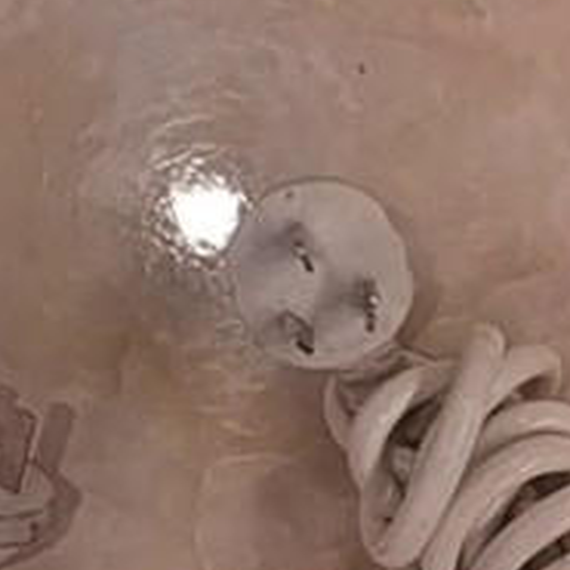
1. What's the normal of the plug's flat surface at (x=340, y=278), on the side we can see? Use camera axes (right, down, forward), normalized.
[0.06, 0.13, -0.99]
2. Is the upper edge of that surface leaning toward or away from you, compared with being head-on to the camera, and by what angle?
Toward by 7 deg
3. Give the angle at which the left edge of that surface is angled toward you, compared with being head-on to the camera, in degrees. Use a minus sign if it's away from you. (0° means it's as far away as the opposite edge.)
6
